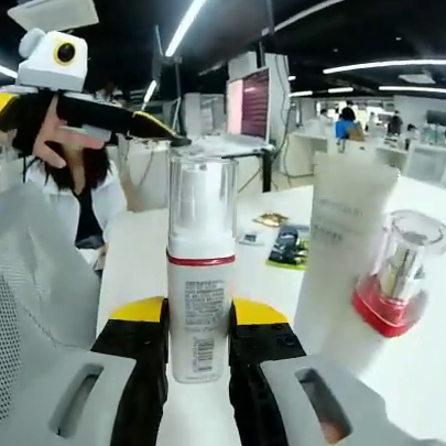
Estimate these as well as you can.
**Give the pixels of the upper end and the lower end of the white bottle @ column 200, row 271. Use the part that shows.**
column 200, row 157 and column 199, row 383

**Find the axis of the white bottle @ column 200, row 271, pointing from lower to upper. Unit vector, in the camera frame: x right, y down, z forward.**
x=0.02, y=-0.98, z=-0.19

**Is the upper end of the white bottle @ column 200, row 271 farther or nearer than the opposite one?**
nearer

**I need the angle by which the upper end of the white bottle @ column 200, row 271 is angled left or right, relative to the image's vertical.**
0°

